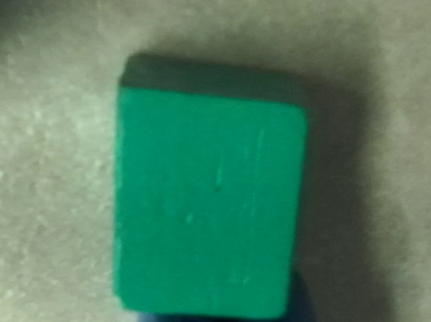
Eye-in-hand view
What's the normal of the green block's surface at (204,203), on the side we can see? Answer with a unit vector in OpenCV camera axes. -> x=0.00, y=0.25, z=-0.97
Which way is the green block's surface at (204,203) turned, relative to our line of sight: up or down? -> Down.
